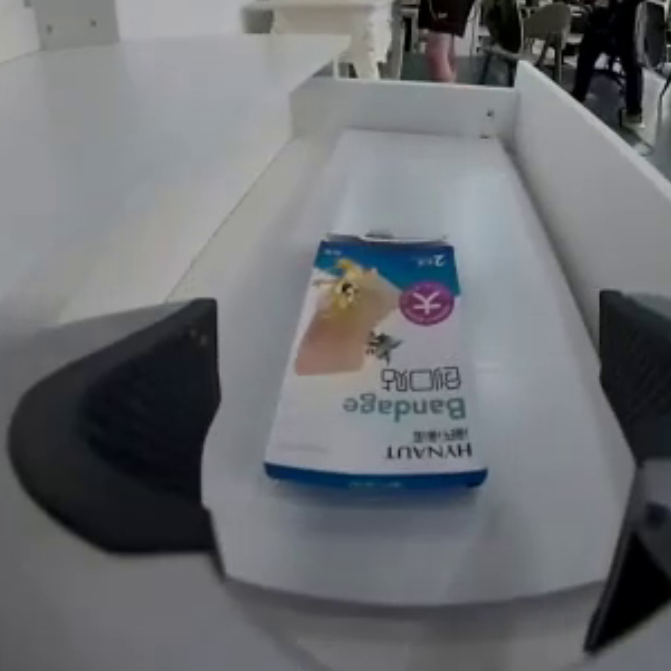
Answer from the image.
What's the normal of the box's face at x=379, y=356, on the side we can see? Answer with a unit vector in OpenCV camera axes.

x=-0.10, y=-0.54, z=-0.84

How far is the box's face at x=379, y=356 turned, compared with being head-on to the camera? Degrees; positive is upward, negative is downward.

29

